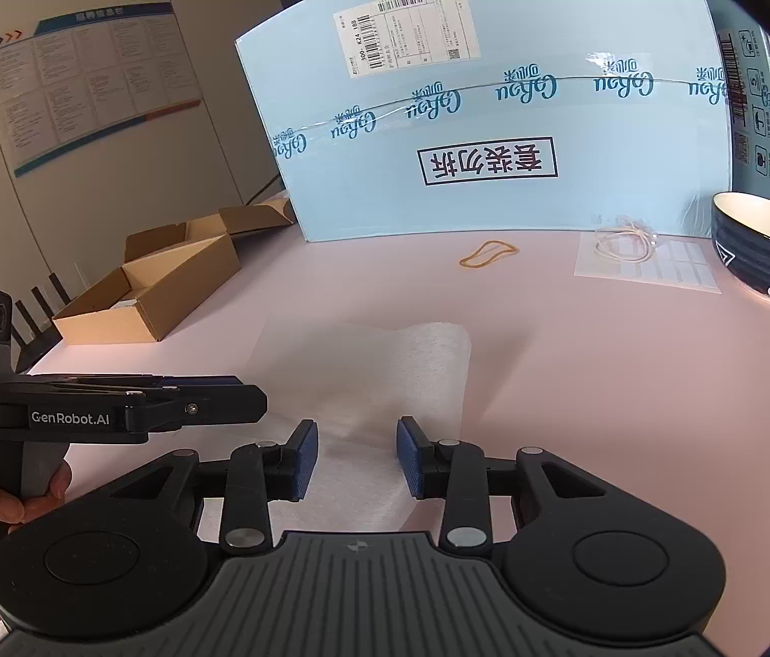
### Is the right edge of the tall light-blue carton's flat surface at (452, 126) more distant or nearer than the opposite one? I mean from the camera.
nearer

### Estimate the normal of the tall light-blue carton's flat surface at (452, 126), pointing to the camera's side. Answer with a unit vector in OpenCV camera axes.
(-0.42, 0.58, -0.70)

